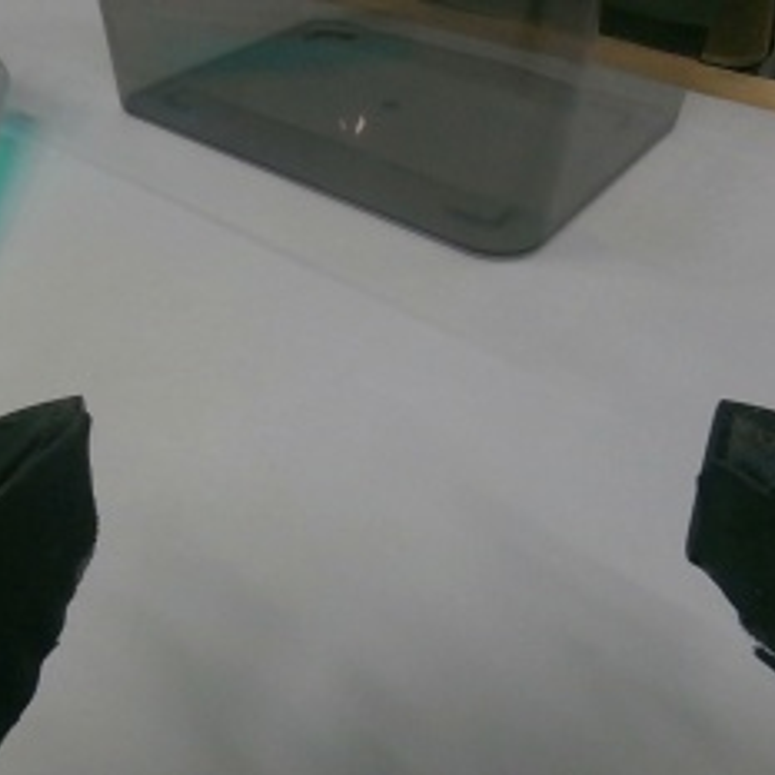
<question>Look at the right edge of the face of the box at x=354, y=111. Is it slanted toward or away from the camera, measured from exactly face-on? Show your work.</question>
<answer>Normal (right, down, forward): (-0.59, 0.55, -0.60)
Result: toward</answer>
